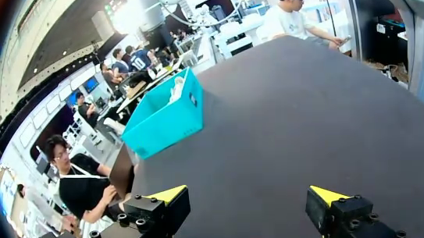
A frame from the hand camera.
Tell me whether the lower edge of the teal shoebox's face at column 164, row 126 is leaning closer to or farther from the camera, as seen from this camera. Farther from the camera.
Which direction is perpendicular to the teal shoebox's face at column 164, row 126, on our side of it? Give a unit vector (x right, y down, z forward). (0.08, 0.55, -0.83)
